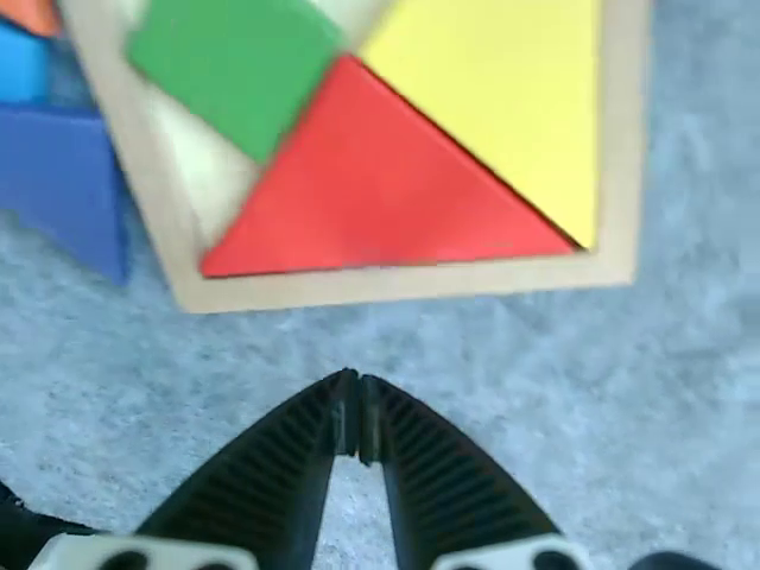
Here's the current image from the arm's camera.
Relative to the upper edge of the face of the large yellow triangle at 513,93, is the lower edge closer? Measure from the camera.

no

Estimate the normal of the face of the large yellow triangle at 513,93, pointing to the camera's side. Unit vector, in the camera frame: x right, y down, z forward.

[-0.08, 0.47, -0.88]

